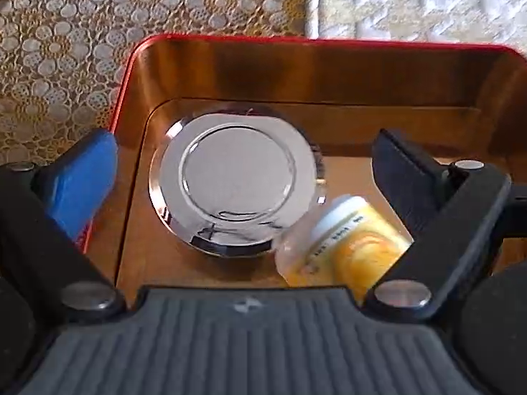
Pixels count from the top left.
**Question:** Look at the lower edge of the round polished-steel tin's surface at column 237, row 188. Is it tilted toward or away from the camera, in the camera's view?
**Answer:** Toward the camera

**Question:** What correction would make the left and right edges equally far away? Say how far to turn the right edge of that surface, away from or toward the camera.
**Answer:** Turn it 5° away from the camera

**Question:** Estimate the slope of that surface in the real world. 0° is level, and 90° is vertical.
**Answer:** 3°

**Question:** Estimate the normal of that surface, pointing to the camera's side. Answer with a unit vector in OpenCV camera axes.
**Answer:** [-0.04, -0.43, -0.90]

